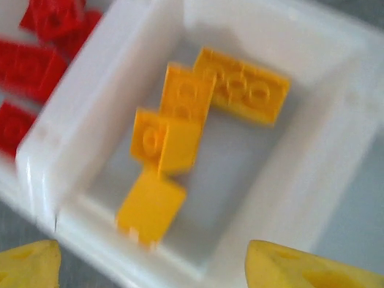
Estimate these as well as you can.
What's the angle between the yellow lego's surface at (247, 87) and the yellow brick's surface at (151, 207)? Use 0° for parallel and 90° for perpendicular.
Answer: 3 degrees.
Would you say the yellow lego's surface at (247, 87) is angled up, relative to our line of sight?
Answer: Yes.
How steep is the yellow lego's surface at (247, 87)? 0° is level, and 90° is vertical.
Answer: 2 degrees.
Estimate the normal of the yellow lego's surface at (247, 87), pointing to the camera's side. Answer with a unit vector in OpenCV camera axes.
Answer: (0.02, -0.18, -0.98)
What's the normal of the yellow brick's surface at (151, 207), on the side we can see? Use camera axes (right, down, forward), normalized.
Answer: (-0.01, -0.13, -0.99)
